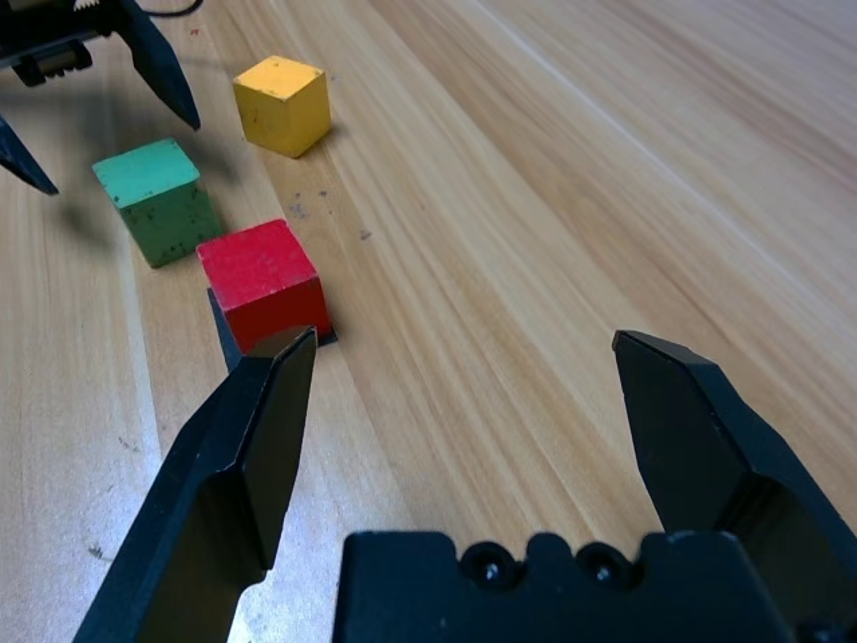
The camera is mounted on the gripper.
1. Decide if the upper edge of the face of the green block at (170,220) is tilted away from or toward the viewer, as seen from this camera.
toward the viewer
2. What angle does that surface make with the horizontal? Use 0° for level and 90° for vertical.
88 degrees
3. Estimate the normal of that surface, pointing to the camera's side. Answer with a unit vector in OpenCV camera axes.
x=0.60, y=0.63, z=-0.50
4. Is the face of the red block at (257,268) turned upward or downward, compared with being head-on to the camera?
upward
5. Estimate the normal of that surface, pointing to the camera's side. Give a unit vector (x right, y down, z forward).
x=0.02, y=-0.58, z=-0.81
